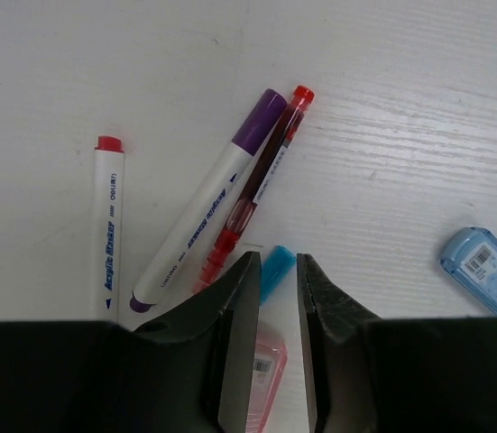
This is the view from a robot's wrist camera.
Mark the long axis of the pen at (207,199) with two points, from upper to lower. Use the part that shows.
(278,94) and (134,310)
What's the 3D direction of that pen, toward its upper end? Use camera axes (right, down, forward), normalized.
x=0.55, y=-0.82, z=-0.14
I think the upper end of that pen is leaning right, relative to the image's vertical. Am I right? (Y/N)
Y
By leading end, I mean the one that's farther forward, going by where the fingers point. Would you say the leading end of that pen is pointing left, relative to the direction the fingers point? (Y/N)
N
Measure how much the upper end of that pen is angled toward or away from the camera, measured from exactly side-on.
toward by 11°
